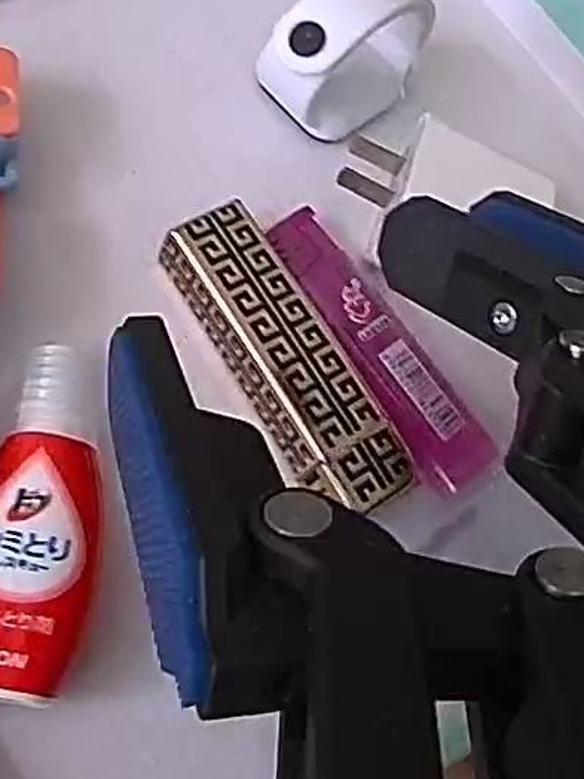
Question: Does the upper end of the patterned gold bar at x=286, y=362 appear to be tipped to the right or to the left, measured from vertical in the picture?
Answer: left

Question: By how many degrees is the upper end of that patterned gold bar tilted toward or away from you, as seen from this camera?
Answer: away by 10°

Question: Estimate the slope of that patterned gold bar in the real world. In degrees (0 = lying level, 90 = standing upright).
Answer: 1°

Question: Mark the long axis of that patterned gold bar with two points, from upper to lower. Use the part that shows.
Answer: x=193, y=215 and x=376, y=510

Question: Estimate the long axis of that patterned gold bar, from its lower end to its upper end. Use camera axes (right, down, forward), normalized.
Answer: [-0.53, -0.84, 0.13]

